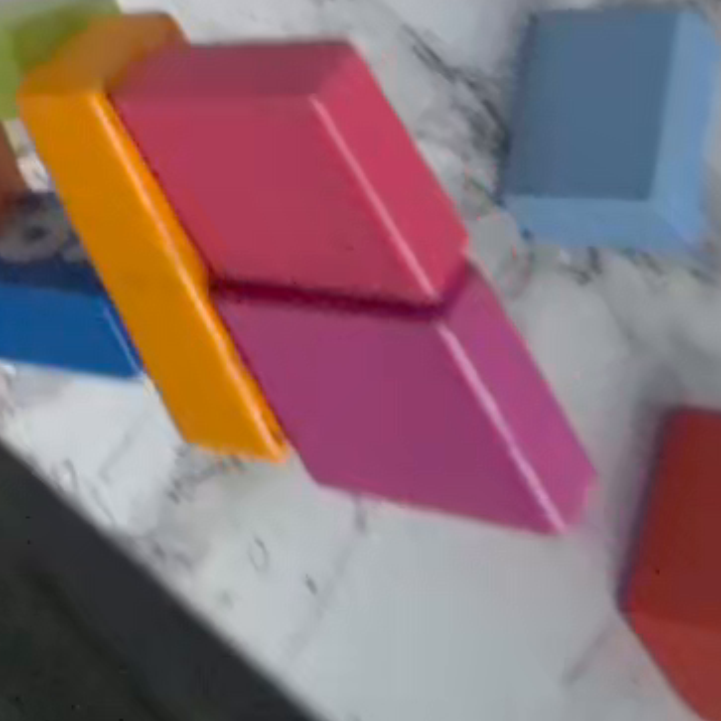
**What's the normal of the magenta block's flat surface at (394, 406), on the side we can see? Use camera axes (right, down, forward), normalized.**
[-0.38, 0.61, -0.69]

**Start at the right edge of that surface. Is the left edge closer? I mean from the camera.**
No.

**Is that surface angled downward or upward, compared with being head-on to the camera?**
Down.

